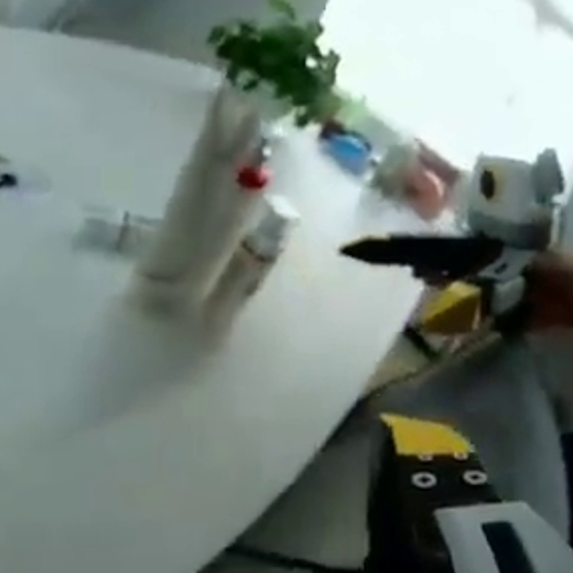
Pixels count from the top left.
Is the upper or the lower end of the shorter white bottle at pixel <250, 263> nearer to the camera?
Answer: upper
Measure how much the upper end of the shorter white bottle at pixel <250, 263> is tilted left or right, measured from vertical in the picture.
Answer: right by 32 degrees
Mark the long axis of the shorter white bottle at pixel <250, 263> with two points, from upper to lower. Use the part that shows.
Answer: <288, 201> and <210, 324>
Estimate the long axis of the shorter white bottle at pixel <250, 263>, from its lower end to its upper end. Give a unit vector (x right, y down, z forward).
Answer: [0.53, -0.72, -0.44]
